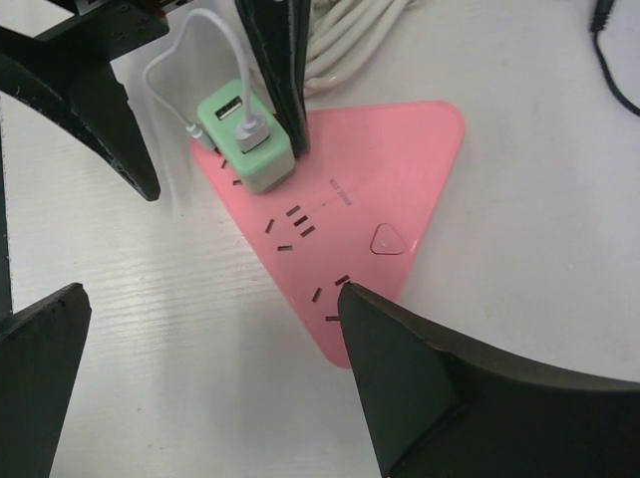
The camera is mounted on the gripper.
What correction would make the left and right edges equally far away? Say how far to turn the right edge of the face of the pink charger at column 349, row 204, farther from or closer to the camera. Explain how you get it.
Normal (right, down, forward): x=-0.08, y=0.04, z=-1.00
Result: turn it farther from the camera by 1°
